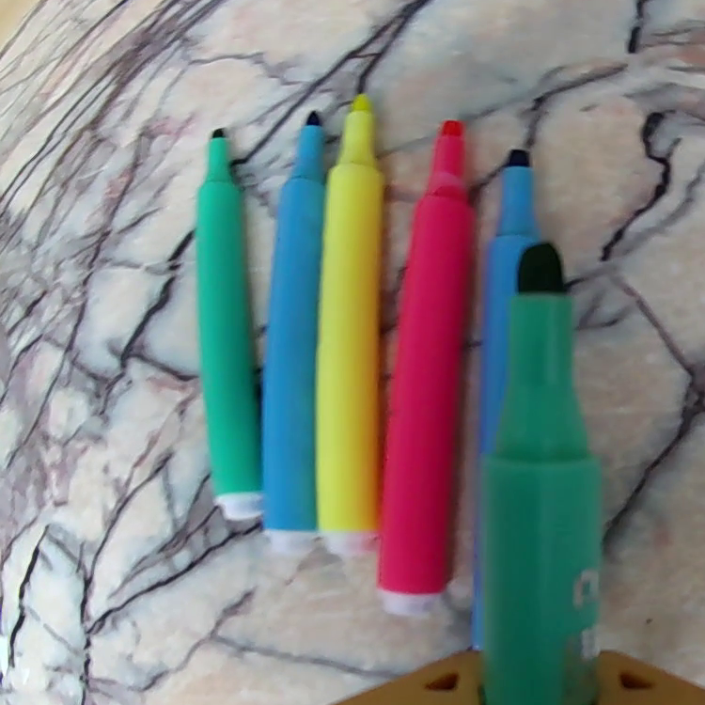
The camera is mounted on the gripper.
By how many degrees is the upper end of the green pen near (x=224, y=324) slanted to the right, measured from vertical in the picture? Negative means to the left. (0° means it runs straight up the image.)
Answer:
-4
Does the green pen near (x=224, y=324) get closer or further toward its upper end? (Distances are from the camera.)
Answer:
Further.
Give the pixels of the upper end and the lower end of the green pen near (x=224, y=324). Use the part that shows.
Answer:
(x=223, y=129) and (x=248, y=519)
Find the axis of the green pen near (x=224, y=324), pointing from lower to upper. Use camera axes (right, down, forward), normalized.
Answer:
x=-0.14, y=-0.94, z=0.31
